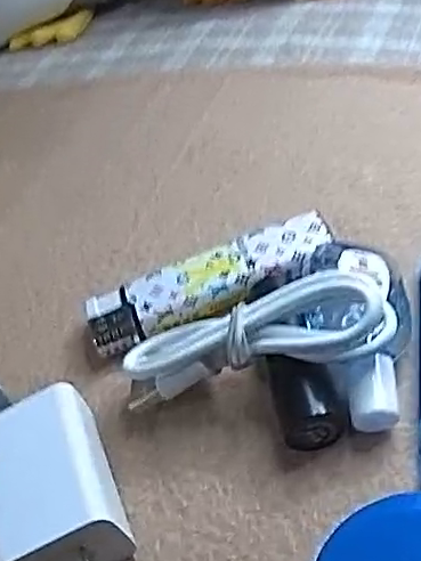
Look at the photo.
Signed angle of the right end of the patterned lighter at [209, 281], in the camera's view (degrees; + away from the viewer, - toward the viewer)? -1
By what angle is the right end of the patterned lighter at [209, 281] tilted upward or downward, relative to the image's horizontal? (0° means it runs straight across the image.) 24 deg up
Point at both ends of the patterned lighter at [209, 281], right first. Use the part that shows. [331, 228] and [88, 338]
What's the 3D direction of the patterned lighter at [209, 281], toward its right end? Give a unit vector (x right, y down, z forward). [0.92, -0.40, -0.01]
